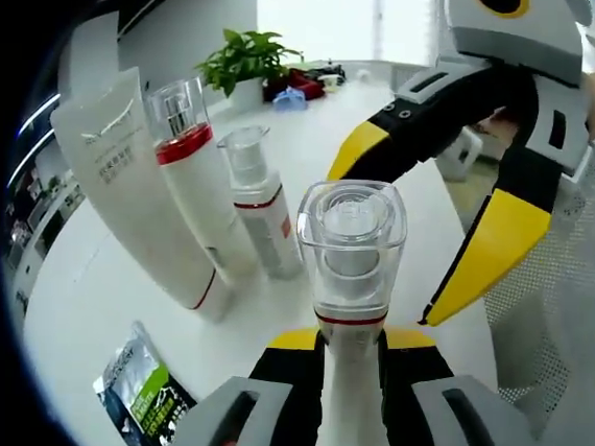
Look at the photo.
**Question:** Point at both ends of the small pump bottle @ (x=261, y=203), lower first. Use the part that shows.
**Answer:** (x=288, y=278) and (x=241, y=127)

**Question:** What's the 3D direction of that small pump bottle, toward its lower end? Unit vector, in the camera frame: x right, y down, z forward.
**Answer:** x=0.19, y=0.78, z=0.59

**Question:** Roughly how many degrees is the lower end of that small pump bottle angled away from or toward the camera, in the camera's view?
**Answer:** 33 degrees away

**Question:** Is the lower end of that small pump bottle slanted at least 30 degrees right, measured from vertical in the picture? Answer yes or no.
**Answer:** No

